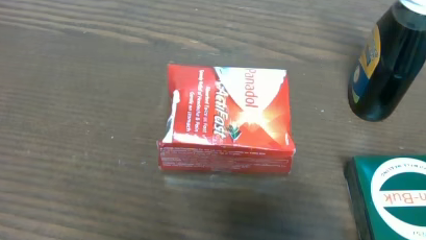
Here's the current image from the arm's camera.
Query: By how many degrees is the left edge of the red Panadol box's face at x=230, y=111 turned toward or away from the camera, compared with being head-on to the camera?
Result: Toward the camera by 6 degrees.
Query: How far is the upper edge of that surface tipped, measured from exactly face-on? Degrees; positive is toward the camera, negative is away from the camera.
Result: -34
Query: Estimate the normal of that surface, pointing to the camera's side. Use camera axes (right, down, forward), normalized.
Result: [0.04, -0.54, -0.84]
